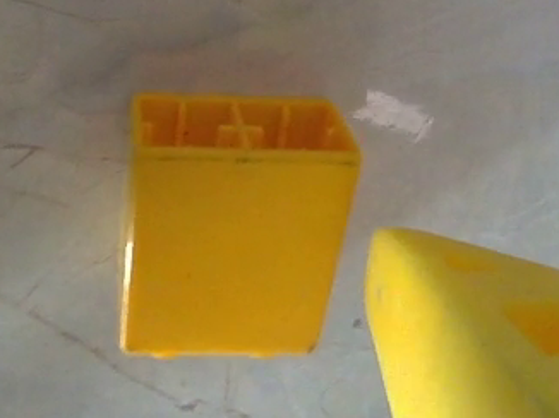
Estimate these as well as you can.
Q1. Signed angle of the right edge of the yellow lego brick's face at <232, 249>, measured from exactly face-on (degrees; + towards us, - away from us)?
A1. -11

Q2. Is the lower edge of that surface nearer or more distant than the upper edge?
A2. More distant.

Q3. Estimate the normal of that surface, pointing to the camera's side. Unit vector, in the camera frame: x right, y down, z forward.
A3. [0.20, 0.60, -0.77]

